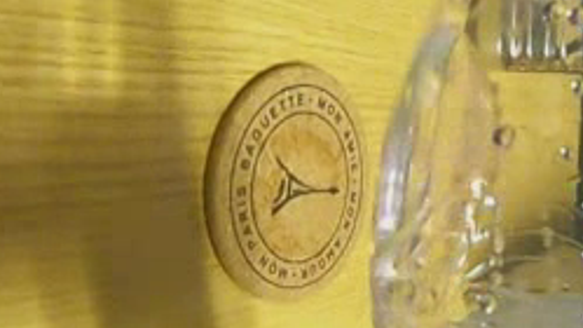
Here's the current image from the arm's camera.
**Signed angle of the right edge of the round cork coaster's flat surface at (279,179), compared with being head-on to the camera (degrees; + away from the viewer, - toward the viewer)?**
48

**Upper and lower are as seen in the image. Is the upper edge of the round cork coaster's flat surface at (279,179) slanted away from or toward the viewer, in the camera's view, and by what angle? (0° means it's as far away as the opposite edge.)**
4° toward the viewer

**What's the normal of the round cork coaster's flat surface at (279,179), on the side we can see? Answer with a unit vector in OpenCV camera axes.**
[0.75, 0.03, -0.66]

